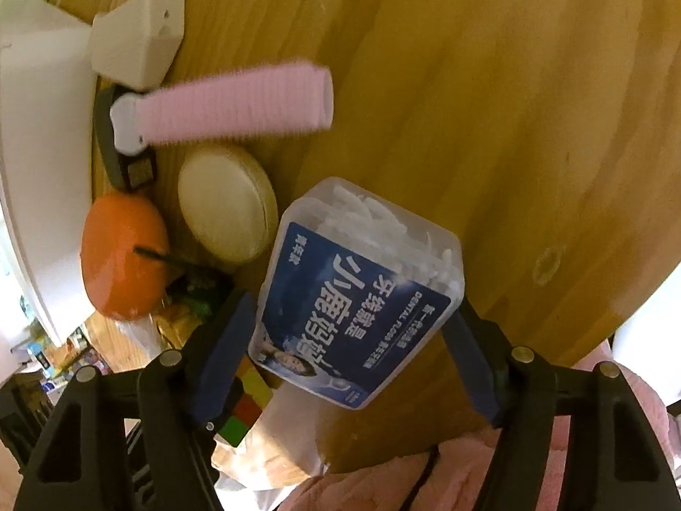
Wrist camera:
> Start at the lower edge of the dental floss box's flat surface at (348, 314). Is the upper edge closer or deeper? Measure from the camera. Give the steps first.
Normal (right, down, forward): x=-0.27, y=0.54, z=-0.80
Result: Closer.
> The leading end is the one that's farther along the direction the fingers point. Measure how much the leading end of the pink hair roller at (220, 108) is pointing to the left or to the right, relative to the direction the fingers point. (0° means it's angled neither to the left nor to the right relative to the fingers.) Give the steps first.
Ends: left (109, 128); right (333, 97)
Axis, right to left (right, down, forward): x=-0.95, y=-0.10, z=0.29
Fingers: x=0.02, y=-0.40, z=0.92
Result: Left by 73°.
